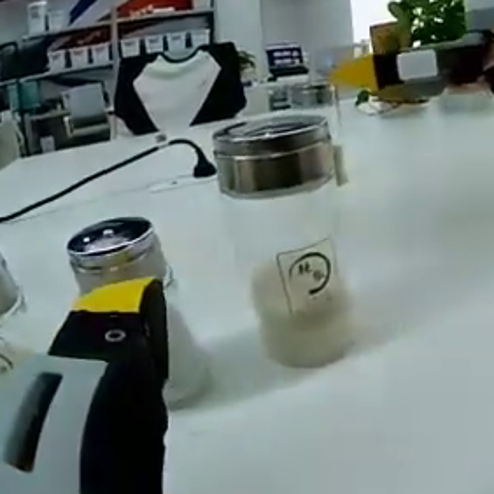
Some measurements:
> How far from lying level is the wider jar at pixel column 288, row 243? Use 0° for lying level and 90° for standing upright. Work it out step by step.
Ends: upper column 266, row 117; lower column 317, row 366
Axis, lower to upper (right, down, forward): x=-0.20, y=-0.90, z=-0.39
Up: x=-0.18, y=-0.87, z=-0.45
Result: 86 deg
